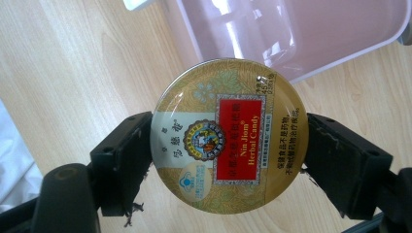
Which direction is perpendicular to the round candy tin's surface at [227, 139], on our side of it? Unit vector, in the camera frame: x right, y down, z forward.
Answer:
(0.05, 0.19, -0.98)
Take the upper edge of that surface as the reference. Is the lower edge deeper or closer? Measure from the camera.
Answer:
Deeper
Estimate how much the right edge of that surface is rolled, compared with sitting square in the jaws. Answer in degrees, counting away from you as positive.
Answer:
2
